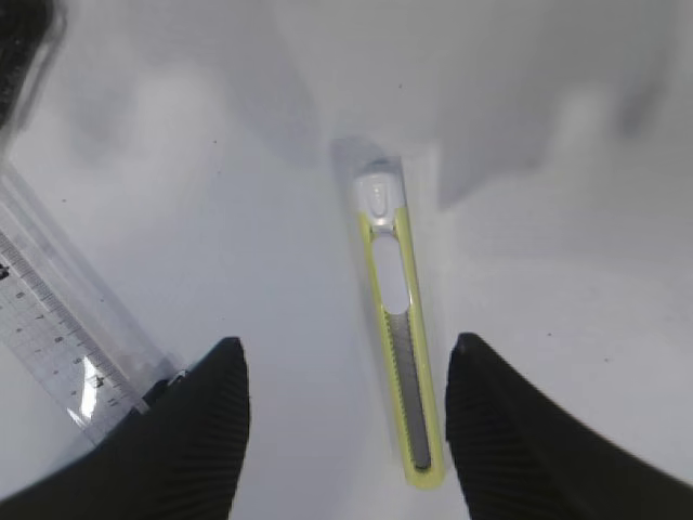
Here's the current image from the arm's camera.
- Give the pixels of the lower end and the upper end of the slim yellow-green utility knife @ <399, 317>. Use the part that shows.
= <428, 488> and <373, 163>
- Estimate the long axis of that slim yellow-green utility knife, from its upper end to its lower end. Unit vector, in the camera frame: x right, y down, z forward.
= x=0.18, y=0.89, z=0.43
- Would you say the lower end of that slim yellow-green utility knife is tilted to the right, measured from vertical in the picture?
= yes
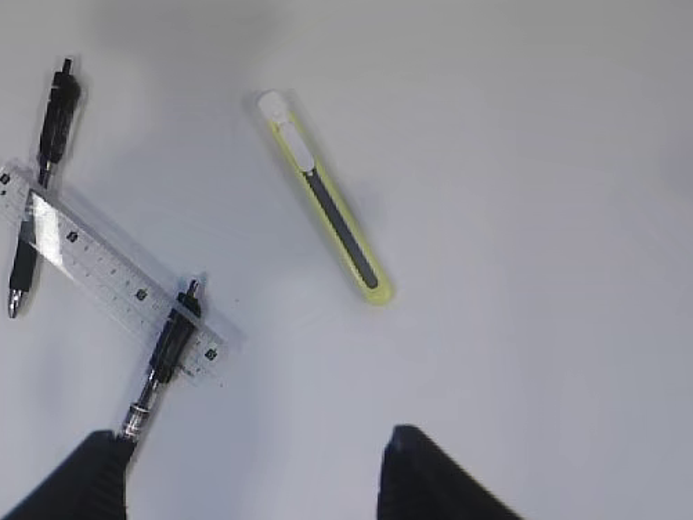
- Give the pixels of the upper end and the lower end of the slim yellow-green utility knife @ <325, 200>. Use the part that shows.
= <264, 93> and <384, 304>
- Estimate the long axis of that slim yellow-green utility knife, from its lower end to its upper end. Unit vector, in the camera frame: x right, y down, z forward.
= x=-0.49, y=-0.87, z=0.02
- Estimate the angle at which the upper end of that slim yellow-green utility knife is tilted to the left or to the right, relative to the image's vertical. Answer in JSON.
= {"direction": "left", "degrees": 30}
